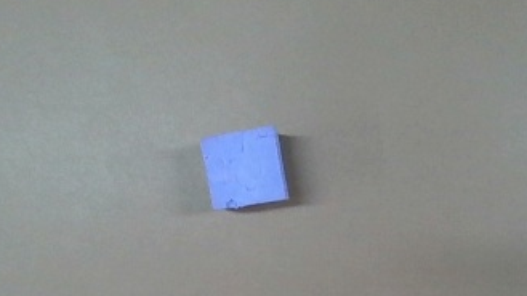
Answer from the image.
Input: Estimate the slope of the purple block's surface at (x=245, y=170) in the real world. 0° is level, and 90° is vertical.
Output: 2°
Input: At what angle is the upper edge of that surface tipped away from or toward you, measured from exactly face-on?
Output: 3° away from me
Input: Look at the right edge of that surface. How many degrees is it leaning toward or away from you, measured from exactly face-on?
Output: 5° toward me
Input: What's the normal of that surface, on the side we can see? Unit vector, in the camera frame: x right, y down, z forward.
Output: x=-0.06, y=-0.09, z=-0.99
